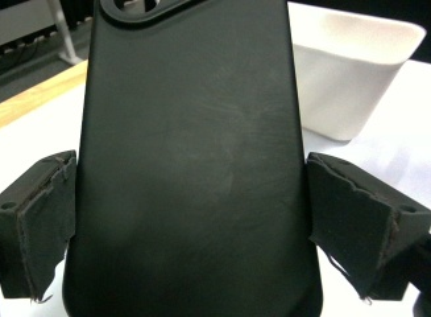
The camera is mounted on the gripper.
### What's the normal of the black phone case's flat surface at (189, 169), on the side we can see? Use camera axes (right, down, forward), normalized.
x=0.20, y=-0.23, z=-0.95

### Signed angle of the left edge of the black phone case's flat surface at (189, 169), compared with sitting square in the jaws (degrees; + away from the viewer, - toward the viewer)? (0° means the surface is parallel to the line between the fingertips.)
-1

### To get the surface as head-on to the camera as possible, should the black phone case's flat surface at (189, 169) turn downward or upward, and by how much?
turn it downward by 11°

